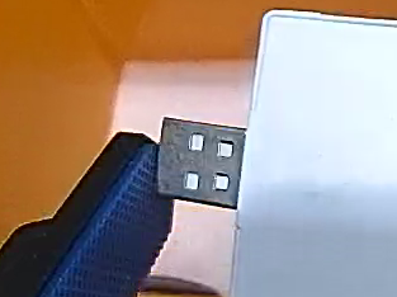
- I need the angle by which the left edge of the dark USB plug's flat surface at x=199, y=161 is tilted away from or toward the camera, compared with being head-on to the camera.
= Away from the camera by 18 degrees
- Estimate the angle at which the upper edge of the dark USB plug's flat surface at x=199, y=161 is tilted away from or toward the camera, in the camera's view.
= Away from the camera by 5 degrees
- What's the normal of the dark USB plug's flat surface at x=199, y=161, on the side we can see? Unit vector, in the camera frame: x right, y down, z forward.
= (-0.31, -0.10, -0.94)
